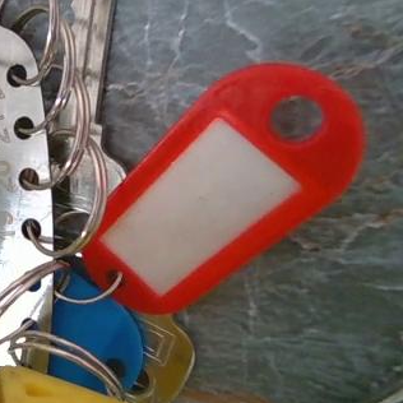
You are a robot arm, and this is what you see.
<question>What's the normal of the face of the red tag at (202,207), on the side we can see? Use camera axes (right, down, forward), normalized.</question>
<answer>x=-0.21, y=0.20, z=-0.96</answer>
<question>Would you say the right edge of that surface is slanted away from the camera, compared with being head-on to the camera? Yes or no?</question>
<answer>no</answer>
